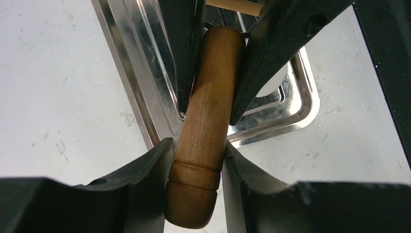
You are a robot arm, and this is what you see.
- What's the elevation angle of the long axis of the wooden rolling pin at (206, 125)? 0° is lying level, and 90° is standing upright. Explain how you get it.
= Ends: upper (227, 26); lower (185, 227)
Axis, lower to upper (right, down, forward): x=0.20, y=-0.96, z=0.20
Up: x=-0.14, y=0.15, z=-0.98
Result: 21°
